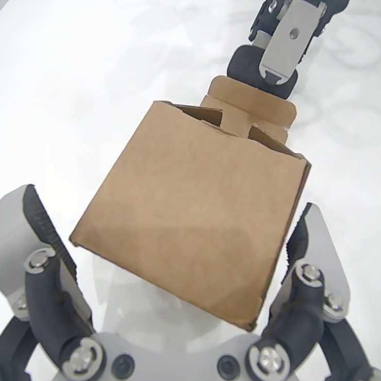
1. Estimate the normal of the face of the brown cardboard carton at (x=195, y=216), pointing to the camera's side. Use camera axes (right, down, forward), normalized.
(0.06, -0.39, -0.92)
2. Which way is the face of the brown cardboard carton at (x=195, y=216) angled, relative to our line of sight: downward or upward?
Upward.
